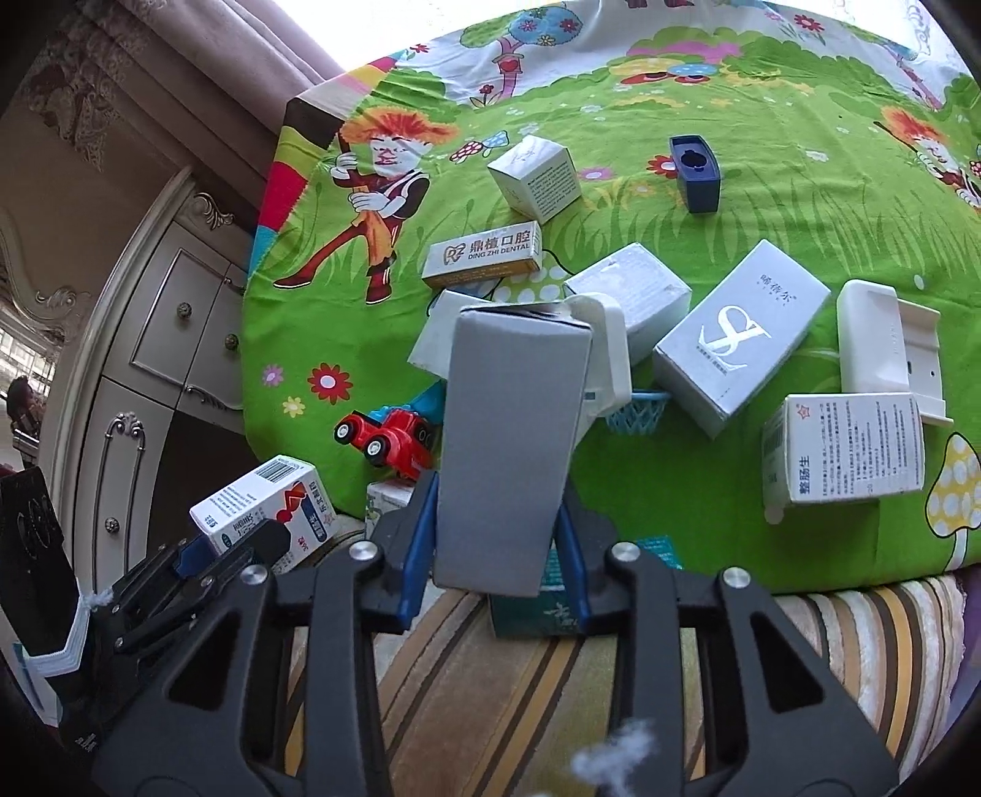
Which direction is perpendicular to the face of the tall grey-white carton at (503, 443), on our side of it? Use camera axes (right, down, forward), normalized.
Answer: x=-0.10, y=0.14, z=-0.99
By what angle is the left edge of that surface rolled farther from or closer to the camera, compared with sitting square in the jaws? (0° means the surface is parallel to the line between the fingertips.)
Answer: farther by 5 degrees
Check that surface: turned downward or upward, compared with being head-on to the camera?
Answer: down
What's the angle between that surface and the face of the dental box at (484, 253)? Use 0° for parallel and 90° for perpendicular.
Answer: 33 degrees
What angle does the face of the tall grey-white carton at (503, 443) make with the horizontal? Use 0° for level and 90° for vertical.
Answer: 34 degrees
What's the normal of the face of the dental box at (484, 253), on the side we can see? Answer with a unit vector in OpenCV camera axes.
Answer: x=-0.42, y=-0.30, z=-0.85
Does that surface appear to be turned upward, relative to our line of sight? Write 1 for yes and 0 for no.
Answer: 1
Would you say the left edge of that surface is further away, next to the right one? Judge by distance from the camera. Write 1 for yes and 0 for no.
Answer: 1
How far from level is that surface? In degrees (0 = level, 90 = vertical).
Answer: 2 degrees
